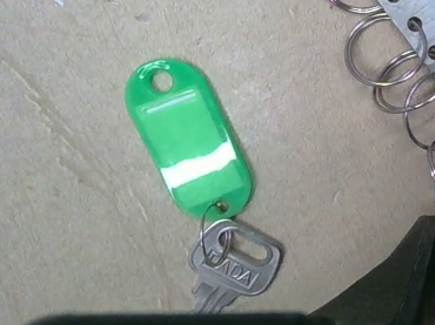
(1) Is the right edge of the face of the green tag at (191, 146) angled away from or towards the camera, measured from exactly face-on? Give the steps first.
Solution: Normal (right, down, forward): (-0.25, 0.16, -0.96)
Result: Towards
